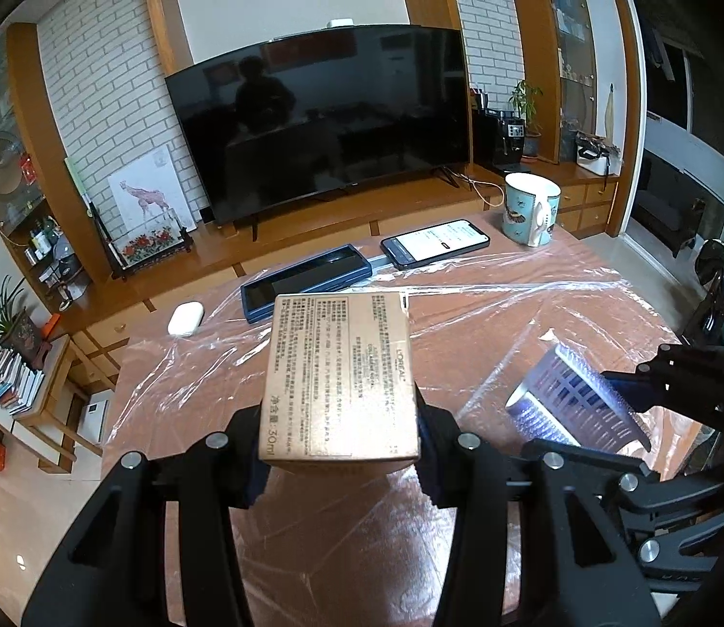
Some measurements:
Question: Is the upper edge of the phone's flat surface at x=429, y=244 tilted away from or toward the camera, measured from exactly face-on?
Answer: Away from the camera

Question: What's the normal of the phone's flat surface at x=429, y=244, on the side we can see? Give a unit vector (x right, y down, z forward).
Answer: (-0.13, -0.69, -0.71)

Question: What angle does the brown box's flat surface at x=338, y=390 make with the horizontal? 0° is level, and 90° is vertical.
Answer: 14 deg

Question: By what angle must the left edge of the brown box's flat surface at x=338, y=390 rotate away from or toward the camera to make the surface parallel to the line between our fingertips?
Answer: Turn it toward the camera by 2 deg

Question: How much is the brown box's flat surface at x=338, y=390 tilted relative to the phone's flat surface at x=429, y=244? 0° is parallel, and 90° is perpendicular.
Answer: 14 deg

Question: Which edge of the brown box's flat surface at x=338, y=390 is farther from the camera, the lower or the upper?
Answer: The upper edge

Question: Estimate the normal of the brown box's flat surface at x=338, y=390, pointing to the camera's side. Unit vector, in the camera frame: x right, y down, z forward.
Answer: (0.04, -0.55, -0.84)

